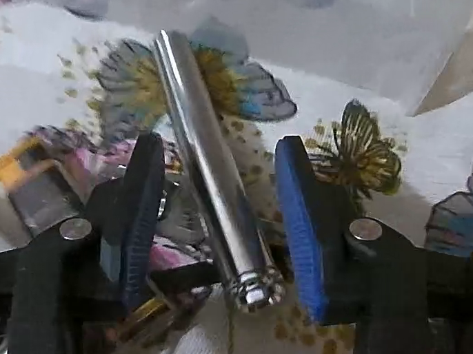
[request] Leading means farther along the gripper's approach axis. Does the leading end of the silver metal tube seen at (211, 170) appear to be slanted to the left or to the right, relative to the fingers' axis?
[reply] left
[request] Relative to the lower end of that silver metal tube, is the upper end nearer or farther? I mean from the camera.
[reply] farther
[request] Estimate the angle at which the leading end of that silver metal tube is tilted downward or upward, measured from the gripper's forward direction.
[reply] 30 degrees up
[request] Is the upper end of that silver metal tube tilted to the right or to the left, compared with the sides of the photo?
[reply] left
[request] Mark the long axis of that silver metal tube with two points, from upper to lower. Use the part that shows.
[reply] (166, 28) and (259, 309)
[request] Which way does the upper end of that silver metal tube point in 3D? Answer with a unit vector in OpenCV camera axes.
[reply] x=-0.31, y=-0.85, z=0.43
